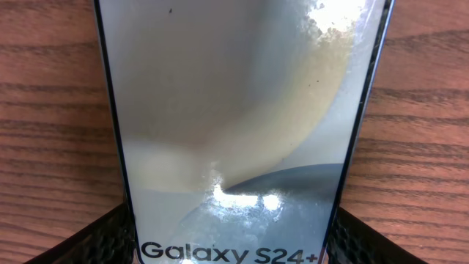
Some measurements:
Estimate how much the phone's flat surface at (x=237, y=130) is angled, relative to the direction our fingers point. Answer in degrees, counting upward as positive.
4
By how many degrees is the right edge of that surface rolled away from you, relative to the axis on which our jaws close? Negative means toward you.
-1
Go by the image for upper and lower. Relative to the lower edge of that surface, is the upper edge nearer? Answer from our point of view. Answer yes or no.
Yes
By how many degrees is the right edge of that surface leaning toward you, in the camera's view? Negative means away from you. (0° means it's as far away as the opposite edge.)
1
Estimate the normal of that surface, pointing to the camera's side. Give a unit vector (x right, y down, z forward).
[-0.03, 0.37, -0.93]
